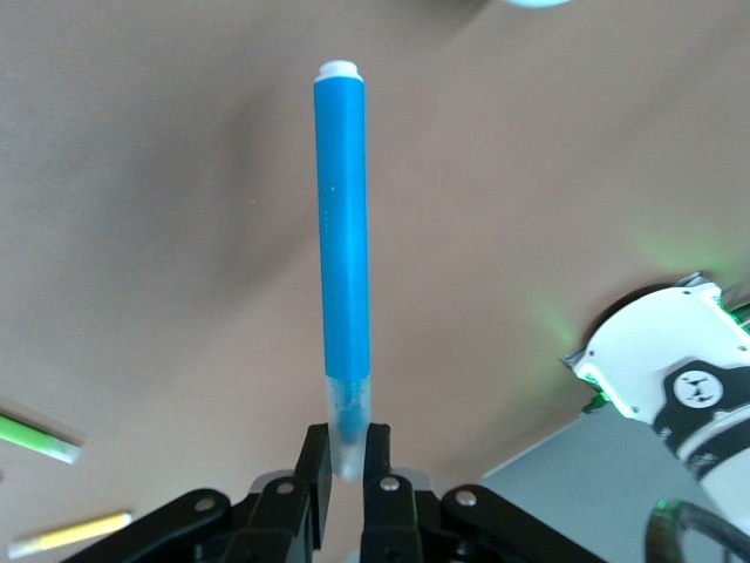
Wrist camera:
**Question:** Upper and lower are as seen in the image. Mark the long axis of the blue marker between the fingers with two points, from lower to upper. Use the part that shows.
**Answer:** (349, 480) and (340, 61)

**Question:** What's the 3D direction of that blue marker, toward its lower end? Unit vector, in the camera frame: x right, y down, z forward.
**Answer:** (0.00, 0.96, 0.27)

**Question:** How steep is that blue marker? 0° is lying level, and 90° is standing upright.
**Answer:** 26 degrees

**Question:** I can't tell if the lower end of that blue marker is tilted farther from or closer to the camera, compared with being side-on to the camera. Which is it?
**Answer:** Farther from the camera

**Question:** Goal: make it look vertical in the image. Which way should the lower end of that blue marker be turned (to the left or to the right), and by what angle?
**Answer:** Turn it to the left by 1 degree

